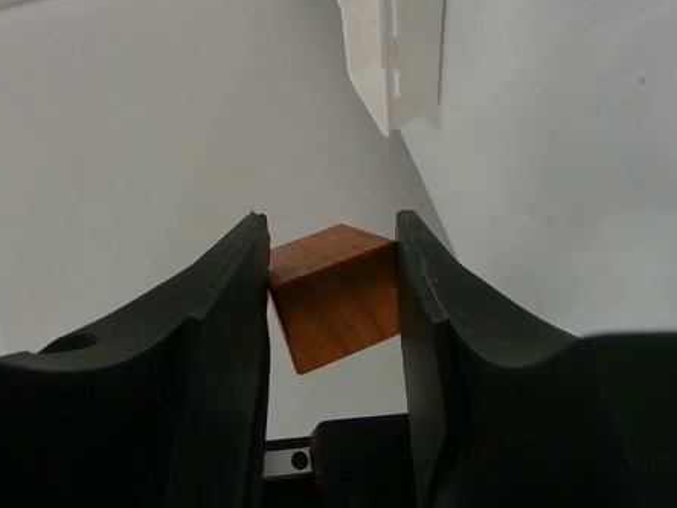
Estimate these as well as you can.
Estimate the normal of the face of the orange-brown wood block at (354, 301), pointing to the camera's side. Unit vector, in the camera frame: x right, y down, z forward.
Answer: [0.28, 0.71, -0.65]
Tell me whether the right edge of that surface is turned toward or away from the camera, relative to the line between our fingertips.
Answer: away
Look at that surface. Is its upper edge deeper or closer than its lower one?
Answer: closer
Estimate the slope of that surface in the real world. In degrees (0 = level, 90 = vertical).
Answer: 85°
